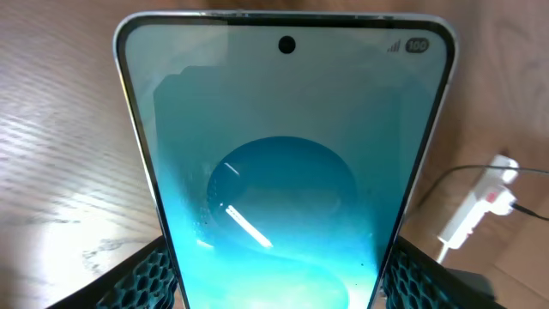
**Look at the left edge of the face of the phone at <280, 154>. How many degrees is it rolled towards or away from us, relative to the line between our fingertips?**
0 degrees

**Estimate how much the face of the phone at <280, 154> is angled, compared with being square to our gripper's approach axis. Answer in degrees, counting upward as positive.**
-4

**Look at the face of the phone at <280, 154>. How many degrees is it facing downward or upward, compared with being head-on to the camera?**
30 degrees downward

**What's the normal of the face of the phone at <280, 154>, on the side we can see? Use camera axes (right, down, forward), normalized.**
x=-0.02, y=0.50, z=-0.87

